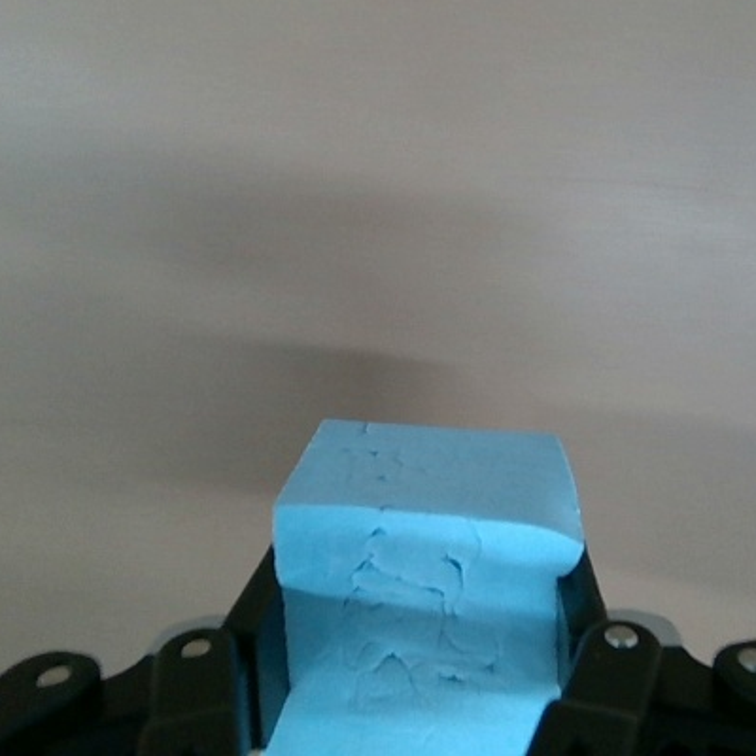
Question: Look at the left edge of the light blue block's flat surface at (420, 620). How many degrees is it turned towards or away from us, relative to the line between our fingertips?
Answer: 0°

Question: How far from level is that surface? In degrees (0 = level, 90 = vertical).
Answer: 4°

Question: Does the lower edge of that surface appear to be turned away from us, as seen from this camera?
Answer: Yes

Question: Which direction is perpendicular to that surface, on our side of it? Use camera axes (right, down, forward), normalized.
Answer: (-0.11, 0.14, -0.98)

